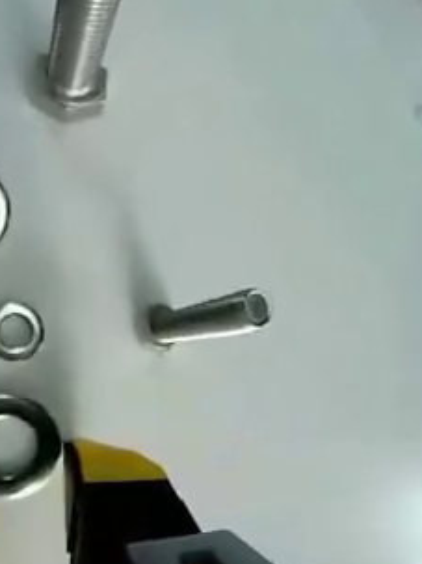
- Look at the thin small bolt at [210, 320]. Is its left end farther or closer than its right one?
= farther
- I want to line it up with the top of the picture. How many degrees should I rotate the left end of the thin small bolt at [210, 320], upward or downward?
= turn it up by 11°
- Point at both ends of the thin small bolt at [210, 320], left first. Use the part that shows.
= [149, 331] and [270, 307]
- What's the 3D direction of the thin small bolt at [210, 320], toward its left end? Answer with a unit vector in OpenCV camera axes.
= x=-0.50, y=0.18, z=0.84
